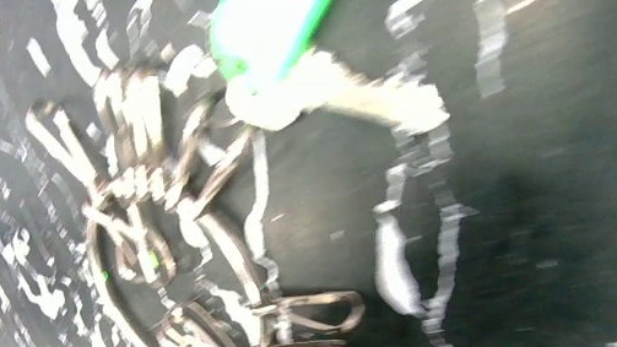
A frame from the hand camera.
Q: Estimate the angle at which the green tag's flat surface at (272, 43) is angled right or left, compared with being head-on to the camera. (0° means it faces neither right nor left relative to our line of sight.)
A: Left by 33°
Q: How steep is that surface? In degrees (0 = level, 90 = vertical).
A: 4°
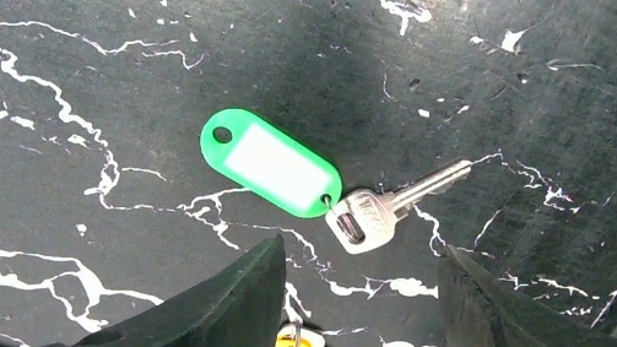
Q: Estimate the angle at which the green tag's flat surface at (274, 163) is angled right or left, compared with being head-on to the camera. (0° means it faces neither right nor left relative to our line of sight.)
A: Left by 4°
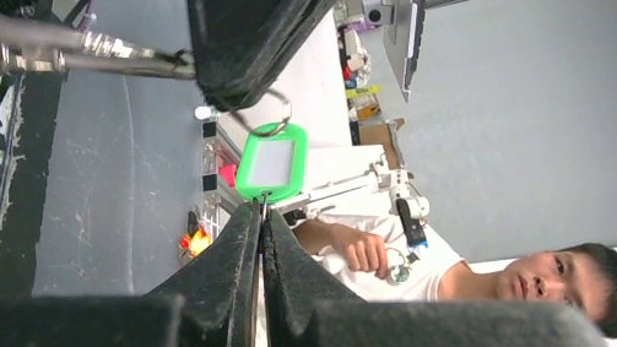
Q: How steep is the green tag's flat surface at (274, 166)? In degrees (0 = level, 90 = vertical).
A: 74°
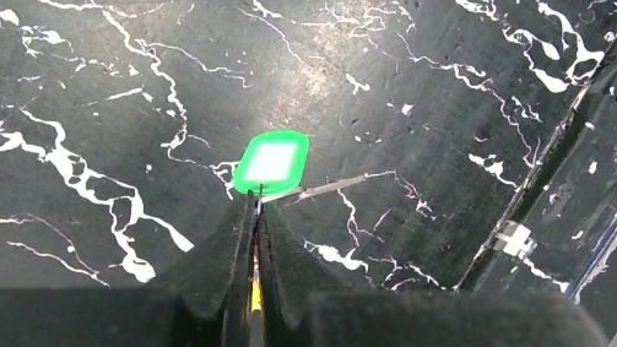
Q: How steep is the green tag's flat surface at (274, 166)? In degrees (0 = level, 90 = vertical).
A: 54°
